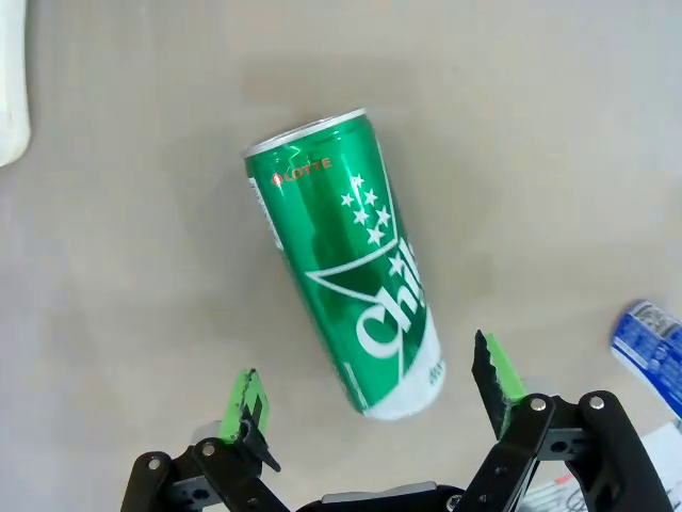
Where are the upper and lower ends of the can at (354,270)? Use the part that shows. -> (296,127) and (411,414)
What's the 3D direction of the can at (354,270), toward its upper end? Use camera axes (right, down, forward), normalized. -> x=-0.36, y=-0.88, z=-0.31
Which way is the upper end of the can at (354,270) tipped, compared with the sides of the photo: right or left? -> Left
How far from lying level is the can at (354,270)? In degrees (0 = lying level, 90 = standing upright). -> 3°
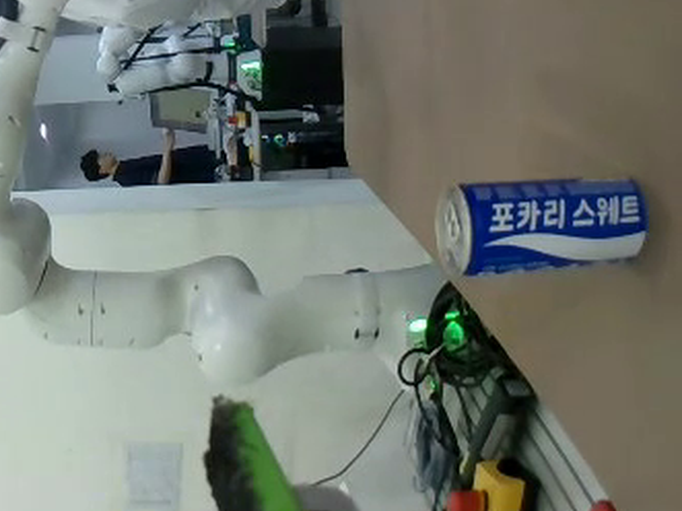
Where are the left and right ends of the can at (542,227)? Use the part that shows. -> (437,234) and (645,219)
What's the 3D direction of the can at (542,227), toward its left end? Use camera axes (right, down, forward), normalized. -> x=-0.98, y=0.06, z=-0.20
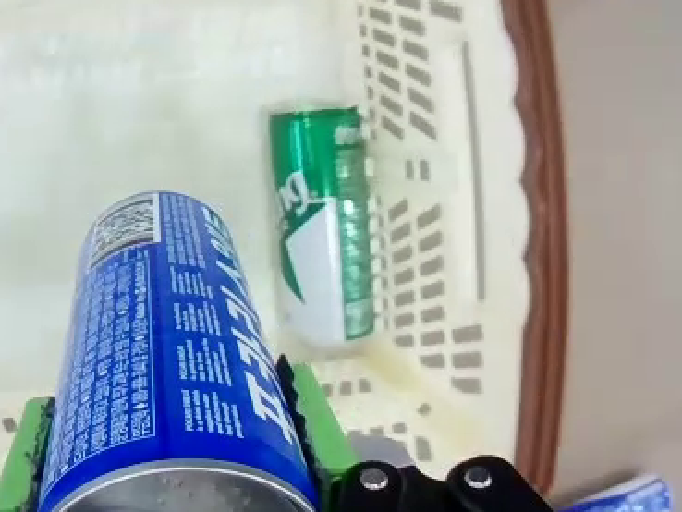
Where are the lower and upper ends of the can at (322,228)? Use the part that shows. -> (332,347) and (309,109)
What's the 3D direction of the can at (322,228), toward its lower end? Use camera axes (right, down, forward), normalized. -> x=0.09, y=0.99, z=0.14
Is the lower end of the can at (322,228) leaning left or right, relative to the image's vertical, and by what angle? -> 6° right
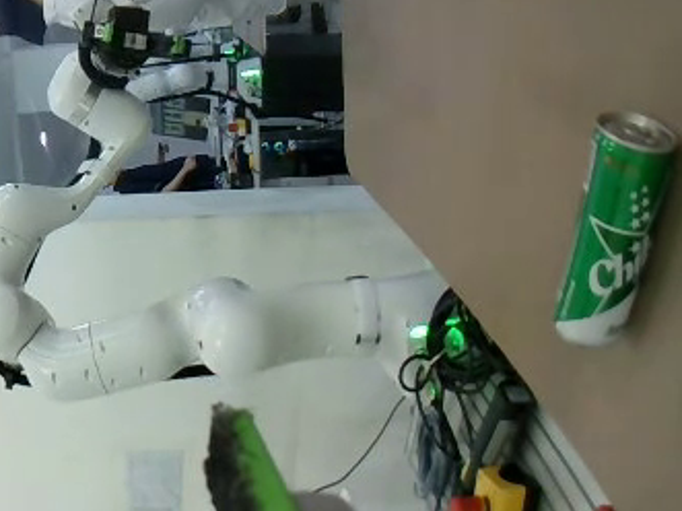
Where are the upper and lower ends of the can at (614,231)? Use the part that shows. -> (639,114) and (580,346)
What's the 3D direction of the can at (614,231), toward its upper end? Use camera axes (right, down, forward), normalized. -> x=0.12, y=-0.89, z=-0.45
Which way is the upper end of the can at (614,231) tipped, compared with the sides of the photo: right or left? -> Right
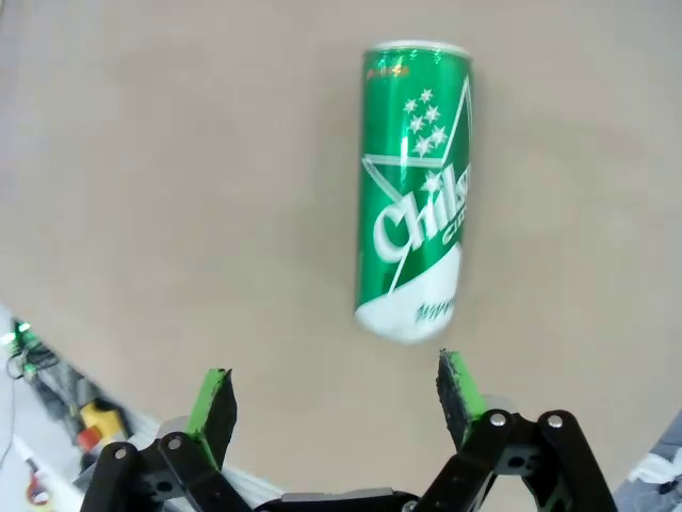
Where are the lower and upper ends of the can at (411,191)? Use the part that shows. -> (406,342) and (409,40)
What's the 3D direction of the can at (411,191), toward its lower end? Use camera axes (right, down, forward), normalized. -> x=0.03, y=0.95, z=0.32
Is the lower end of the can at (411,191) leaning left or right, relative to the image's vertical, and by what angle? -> 1° left
